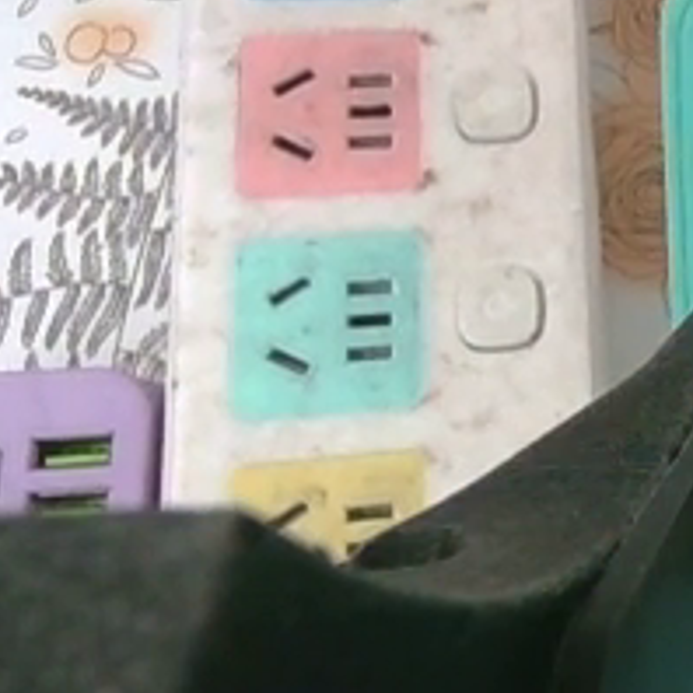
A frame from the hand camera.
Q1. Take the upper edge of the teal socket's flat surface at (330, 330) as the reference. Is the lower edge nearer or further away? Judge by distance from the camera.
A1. nearer

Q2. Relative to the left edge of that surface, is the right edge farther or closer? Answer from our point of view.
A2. closer

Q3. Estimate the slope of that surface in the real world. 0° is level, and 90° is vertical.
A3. 0°

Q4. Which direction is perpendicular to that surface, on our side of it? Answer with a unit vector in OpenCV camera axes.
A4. x=-0.18, y=-0.17, z=-0.97

